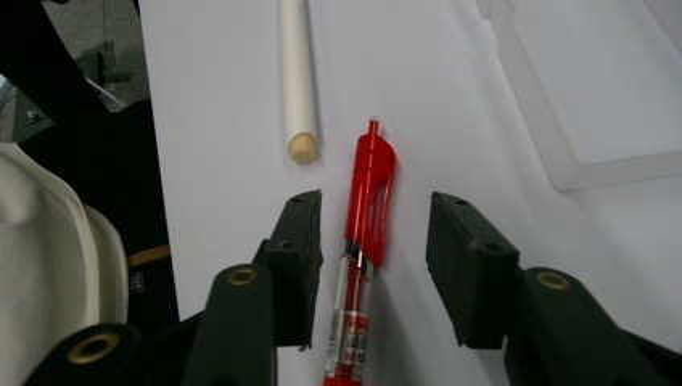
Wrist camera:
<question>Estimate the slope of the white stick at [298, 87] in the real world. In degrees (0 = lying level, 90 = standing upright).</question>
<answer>1 deg.</answer>
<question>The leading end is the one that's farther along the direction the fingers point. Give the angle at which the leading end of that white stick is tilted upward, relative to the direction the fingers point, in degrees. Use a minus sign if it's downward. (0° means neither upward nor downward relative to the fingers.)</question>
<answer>45</answer>
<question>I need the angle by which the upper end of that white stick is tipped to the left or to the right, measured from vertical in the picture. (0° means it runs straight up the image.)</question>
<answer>3 deg left.</answer>
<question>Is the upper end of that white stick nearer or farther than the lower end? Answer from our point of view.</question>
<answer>Farther.</answer>
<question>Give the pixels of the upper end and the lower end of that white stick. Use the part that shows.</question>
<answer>[293, 0] and [303, 163]</answer>
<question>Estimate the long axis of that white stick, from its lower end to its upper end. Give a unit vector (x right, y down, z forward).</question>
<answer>[-0.10, -0.89, 0.45]</answer>
